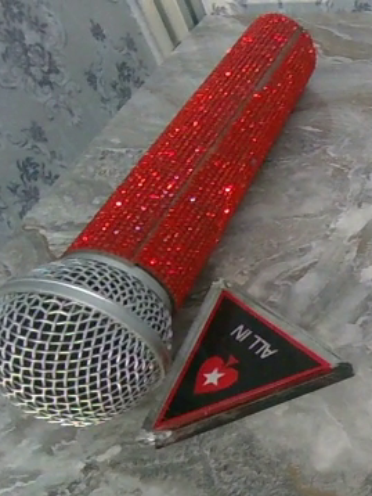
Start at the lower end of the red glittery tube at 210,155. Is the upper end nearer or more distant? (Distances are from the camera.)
more distant
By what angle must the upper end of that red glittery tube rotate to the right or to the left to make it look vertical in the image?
turn it left by 35°
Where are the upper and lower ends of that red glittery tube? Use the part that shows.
301,27 and 121,282
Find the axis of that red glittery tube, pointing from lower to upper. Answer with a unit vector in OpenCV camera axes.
[0.41, -0.68, 0.61]
